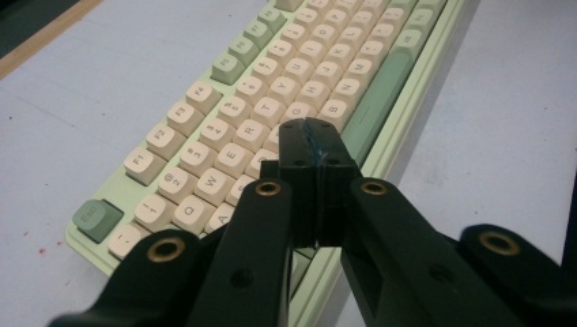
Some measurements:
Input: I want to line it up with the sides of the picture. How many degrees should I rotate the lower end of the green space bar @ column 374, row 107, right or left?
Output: turn it 30° right
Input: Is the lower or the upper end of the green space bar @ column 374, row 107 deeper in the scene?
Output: upper
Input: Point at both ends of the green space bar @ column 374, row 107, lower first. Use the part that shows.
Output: column 346, row 157 and column 406, row 52
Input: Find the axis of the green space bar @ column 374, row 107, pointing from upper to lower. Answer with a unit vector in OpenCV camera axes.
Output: x=-0.52, y=0.77, z=-0.37
